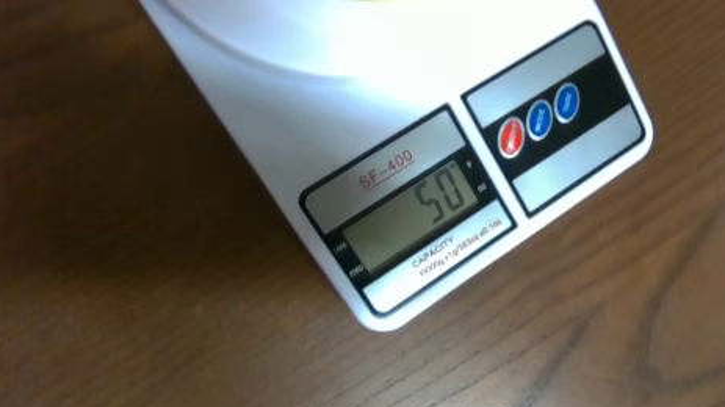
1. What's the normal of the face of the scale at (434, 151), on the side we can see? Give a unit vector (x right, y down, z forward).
x=0.13, y=-0.06, z=-0.99
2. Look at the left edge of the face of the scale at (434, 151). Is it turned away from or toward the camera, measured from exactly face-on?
Toward the camera
